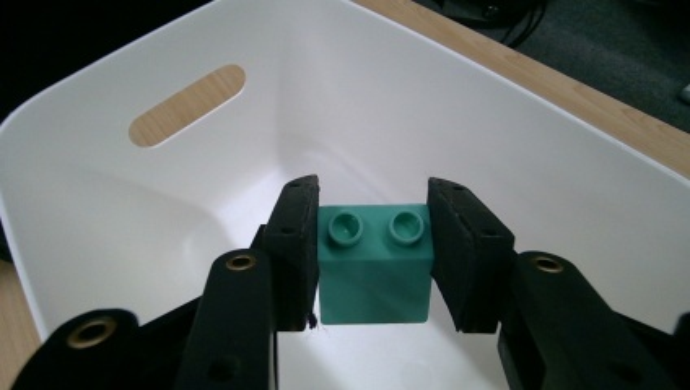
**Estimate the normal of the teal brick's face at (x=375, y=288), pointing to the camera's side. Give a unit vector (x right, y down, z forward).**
x=-0.03, y=0.47, z=-0.88

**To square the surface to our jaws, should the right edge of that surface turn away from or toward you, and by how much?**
turn it away from me by 2°

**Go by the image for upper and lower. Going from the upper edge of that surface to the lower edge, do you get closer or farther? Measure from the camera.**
farther

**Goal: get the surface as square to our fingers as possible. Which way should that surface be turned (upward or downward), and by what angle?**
turn it up by 10°

